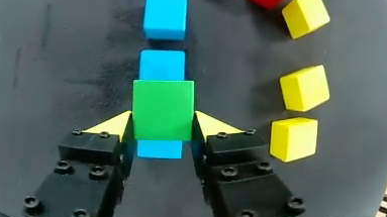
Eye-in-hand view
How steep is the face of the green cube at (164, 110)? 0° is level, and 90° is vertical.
3°
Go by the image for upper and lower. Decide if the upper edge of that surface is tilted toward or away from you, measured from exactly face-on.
toward me
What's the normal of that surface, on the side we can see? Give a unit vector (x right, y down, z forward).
[0.08, 0.13, -0.99]
